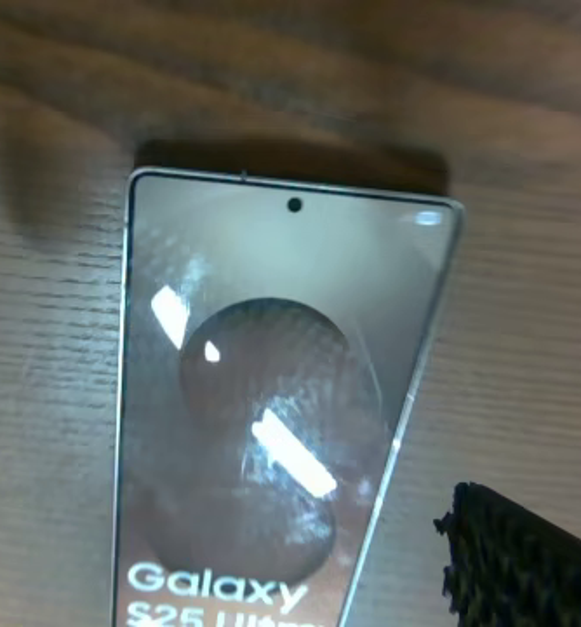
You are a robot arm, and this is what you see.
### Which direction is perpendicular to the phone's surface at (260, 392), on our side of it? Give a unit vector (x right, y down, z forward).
[0.11, 0.41, -0.90]

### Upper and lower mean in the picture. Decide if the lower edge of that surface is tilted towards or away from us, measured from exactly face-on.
away from us

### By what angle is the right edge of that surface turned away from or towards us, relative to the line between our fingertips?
2 degrees towards us

